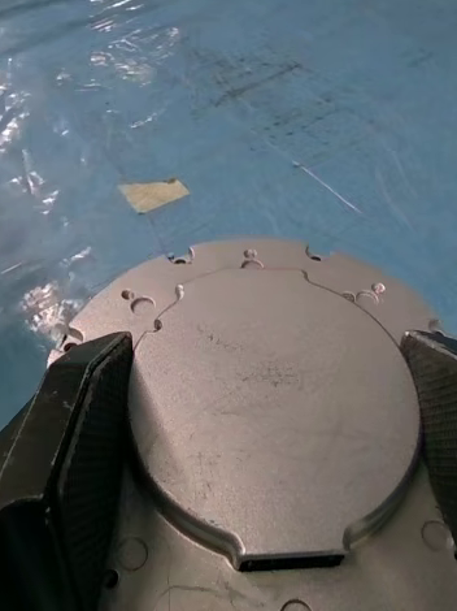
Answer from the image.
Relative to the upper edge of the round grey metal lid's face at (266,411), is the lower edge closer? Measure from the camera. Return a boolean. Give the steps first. Normal (right, down, forward): [0.03, -0.68, -0.73]
Result: true
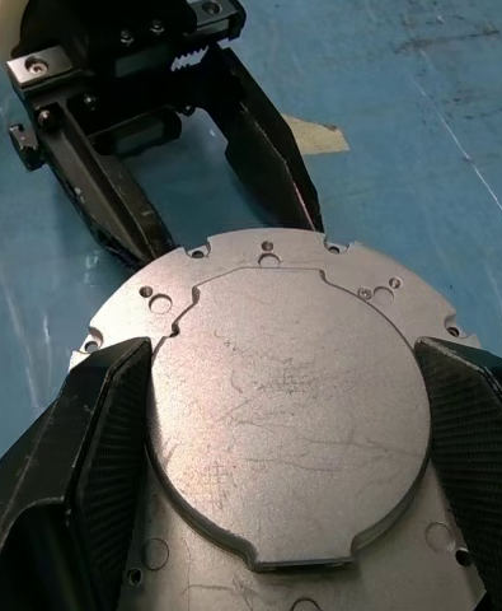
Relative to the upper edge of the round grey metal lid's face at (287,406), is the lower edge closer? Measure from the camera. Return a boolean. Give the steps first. Normal (right, down, forward): [0.04, -0.61, -0.79]
Result: true
